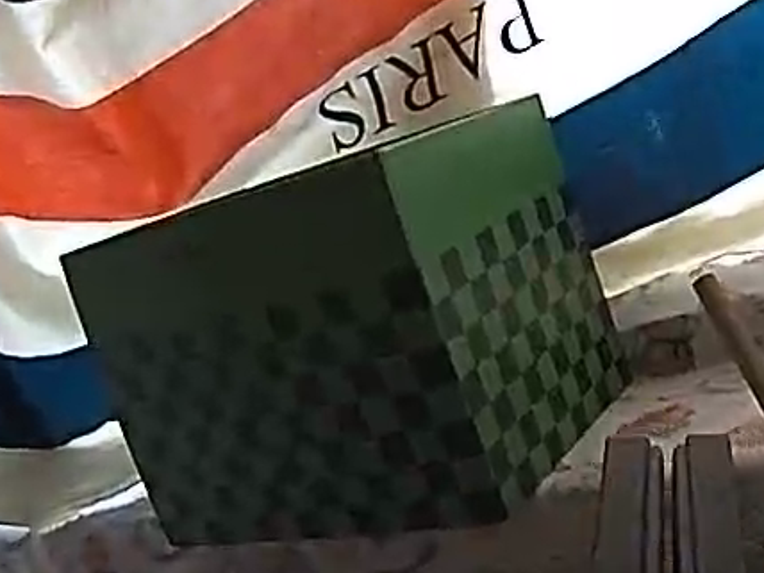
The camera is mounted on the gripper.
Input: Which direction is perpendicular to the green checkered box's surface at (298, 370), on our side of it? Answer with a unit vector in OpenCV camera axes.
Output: [-0.51, 0.30, -0.81]
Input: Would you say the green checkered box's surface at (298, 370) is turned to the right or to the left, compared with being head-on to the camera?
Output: To the left.
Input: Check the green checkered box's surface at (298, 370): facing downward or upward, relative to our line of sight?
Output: Downward.
